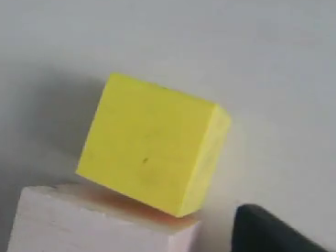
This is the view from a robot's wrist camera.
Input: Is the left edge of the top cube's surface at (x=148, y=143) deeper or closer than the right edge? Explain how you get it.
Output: Normal (right, down, forward): x=-0.26, y=-0.12, z=-0.96
Result: deeper
